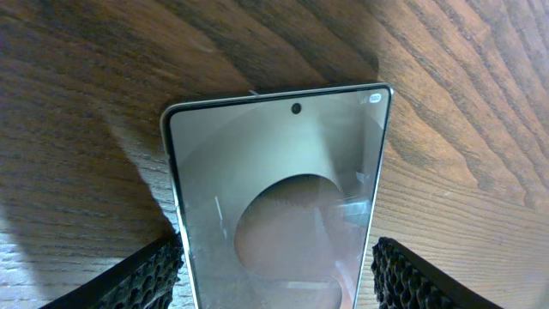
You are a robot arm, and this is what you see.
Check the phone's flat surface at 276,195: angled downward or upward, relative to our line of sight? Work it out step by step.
Normal (right, down, forward): (0.41, 0.37, -0.84)
Result: down
